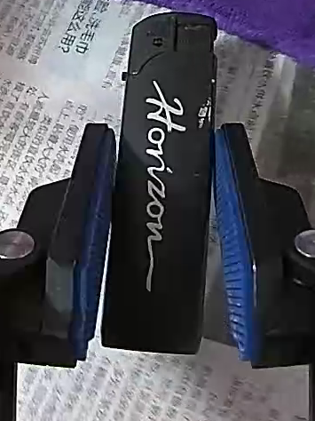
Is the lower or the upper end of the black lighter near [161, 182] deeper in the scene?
The upper end.
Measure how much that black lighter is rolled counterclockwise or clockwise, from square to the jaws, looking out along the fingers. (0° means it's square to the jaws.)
5 degrees clockwise.
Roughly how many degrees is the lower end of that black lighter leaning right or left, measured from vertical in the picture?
4 degrees left.
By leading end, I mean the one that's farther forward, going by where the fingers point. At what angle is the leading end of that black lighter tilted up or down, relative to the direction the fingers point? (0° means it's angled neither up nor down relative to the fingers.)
46 degrees up.
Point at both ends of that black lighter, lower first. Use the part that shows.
[149, 351] and [173, 12]
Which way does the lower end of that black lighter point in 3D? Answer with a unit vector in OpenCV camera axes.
(-0.07, 0.99, -0.13)
